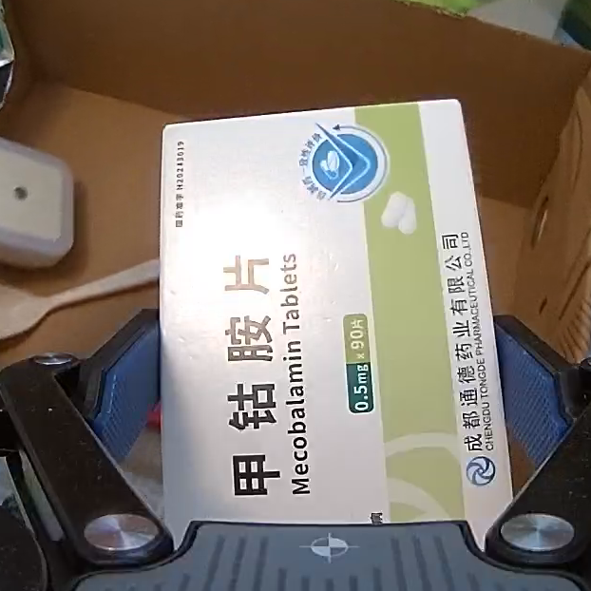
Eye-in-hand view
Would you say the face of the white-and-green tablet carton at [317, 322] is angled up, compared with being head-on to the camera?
yes
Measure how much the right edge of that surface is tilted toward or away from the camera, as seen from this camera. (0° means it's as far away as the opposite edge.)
toward by 5°
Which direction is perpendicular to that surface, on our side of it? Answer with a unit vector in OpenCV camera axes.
[-0.11, -0.23, -0.97]
